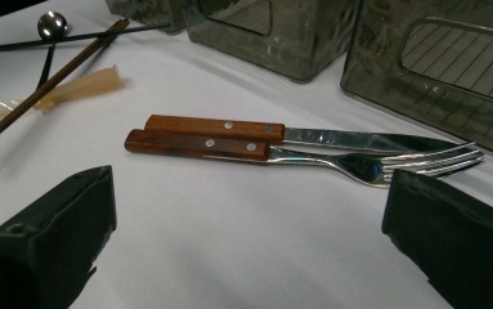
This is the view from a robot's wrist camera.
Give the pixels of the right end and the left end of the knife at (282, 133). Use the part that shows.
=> (454, 149) and (145, 121)
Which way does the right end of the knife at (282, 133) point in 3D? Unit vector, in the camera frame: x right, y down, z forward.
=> [0.99, 0.11, -0.11]
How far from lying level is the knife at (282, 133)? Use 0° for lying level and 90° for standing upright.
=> 3 degrees
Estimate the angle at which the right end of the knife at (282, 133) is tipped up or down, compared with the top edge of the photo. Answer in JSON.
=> {"direction": "down", "degrees": 5}
